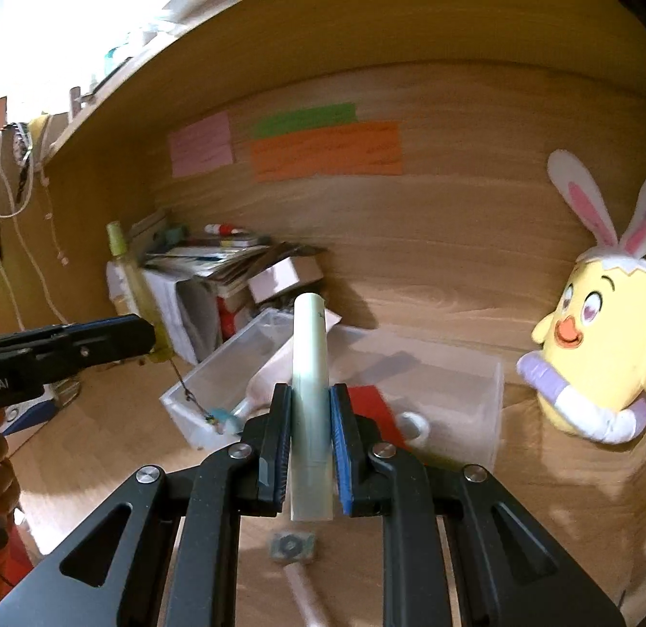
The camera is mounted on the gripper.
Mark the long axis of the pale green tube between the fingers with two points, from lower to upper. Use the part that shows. x=312, y=521 and x=309, y=293
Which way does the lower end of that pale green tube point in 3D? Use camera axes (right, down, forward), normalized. x=0.04, y=0.77, z=-0.63
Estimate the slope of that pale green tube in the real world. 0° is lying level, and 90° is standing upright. 20 deg.
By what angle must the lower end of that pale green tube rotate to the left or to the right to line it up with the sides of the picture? Turn it to the left by 1 deg.
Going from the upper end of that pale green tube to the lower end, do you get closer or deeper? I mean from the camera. Closer.
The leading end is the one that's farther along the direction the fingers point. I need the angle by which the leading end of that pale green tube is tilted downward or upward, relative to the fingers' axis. Upward by 37 deg.
